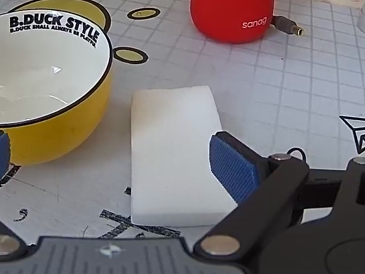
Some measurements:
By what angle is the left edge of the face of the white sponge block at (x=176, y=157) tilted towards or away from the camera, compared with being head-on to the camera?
0°
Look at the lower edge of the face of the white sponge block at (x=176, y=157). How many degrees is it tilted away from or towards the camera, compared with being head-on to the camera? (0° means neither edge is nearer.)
35° towards the camera
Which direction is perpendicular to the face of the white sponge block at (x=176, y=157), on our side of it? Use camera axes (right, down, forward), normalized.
[0.01, -0.61, -0.79]
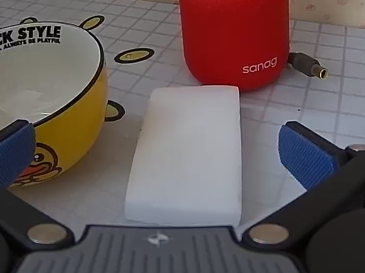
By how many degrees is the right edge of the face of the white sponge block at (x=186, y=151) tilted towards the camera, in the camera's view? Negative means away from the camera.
4
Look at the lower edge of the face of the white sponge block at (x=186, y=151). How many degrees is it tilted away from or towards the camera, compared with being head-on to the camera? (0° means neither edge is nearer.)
42° towards the camera
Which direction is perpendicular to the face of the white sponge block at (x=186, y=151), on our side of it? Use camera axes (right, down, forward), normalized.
[-0.06, -0.70, -0.71]
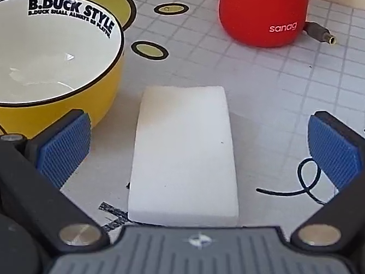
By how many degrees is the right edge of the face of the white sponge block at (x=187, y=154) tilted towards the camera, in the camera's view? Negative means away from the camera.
0
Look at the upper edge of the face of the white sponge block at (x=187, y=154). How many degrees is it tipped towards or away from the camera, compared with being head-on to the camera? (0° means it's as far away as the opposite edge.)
37° away from the camera
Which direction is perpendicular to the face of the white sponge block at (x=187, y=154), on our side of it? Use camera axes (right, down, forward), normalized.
[-0.01, -0.63, -0.78]
